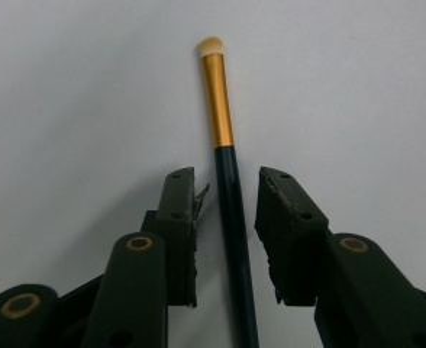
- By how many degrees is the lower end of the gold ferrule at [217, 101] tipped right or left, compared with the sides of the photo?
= 7 degrees right
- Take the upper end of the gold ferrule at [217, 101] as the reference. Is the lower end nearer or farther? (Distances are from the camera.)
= Nearer
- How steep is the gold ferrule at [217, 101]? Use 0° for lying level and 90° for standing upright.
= 1 degree
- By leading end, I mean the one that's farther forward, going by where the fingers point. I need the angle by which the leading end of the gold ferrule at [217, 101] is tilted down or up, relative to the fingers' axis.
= 67 degrees up
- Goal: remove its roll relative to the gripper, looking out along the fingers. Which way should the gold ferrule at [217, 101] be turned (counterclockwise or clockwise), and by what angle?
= Turn it 7 degrees clockwise
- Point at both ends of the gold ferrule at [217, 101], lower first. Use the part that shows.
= [223, 146] and [211, 54]
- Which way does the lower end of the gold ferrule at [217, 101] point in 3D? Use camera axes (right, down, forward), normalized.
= [0.12, 0.99, -0.08]
